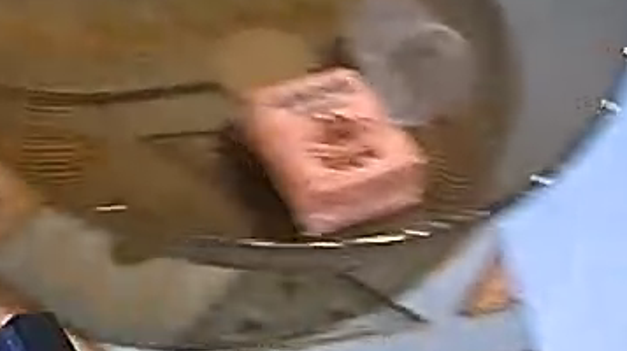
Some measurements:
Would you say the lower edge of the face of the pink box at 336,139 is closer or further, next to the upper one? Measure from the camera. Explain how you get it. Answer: Normal (right, down, forward): x=0.04, y=-0.70, z=-0.71
Result: closer
